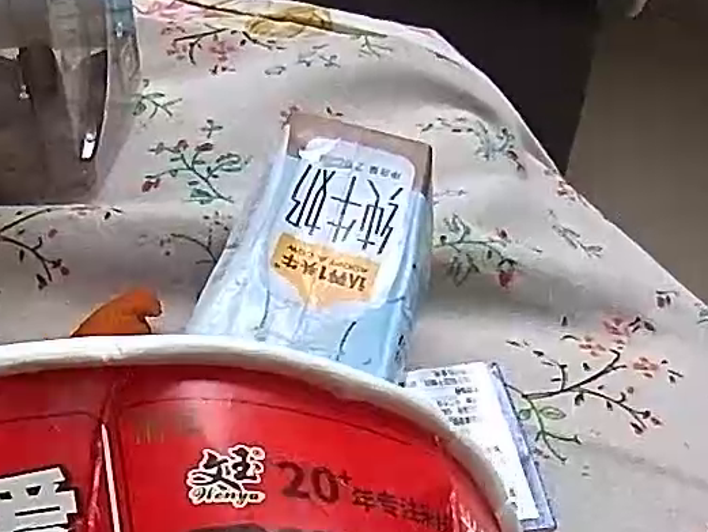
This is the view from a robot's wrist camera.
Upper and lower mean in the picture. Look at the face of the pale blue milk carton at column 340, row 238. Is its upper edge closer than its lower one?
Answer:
No
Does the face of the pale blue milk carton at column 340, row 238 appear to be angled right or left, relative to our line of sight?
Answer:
Right
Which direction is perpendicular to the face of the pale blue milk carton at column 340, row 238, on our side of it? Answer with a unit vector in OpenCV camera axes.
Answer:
(0.22, -0.71, -0.67)
